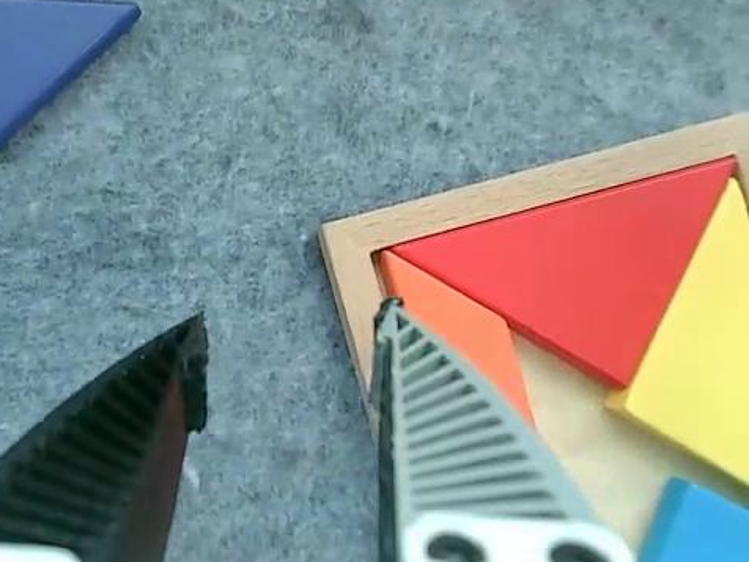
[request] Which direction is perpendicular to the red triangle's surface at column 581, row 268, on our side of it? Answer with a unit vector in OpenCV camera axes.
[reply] x=0.25, y=-0.06, z=-0.97
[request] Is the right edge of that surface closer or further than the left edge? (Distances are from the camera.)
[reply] Further
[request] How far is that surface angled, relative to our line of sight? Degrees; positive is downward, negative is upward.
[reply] -5
